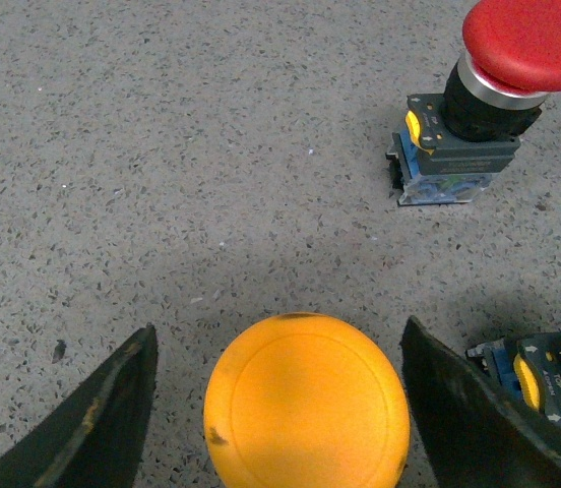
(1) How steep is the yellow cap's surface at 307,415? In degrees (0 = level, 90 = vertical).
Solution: 1°.
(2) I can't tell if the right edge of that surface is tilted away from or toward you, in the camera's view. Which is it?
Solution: Away.
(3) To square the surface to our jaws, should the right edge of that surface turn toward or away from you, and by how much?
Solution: Turn it 3° away from me.
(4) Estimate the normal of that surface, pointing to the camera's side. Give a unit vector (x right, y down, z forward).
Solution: x=0.08, y=-0.44, z=-0.89
